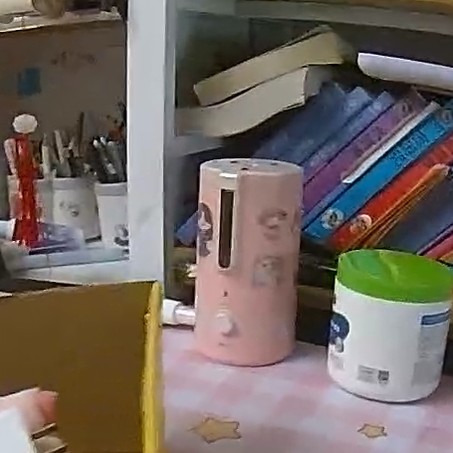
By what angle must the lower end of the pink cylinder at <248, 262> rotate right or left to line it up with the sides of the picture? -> Turn it right by 1 degree.
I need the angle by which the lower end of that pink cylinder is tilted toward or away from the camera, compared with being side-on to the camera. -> Away from the camera by 16 degrees.
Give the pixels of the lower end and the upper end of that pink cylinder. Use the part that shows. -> <247, 365> and <250, 159>
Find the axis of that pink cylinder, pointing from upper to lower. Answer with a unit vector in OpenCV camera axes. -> (0.00, 0.97, 0.23)
